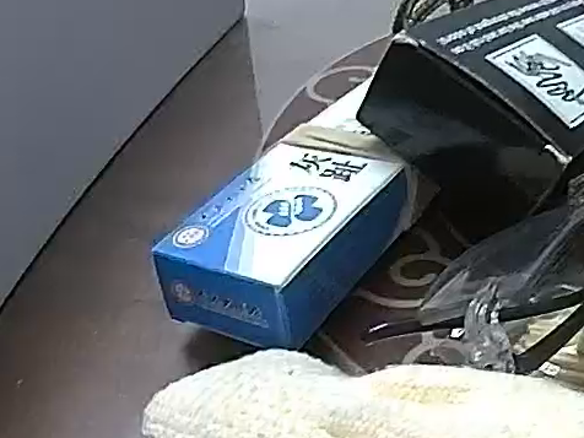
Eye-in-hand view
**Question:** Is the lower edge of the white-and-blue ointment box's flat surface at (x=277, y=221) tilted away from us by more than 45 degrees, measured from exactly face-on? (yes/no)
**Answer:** no

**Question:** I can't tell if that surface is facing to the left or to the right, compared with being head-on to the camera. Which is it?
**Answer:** to the left

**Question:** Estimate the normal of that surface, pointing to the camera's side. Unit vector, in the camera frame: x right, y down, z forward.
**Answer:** x=-0.14, y=-0.83, z=-0.54

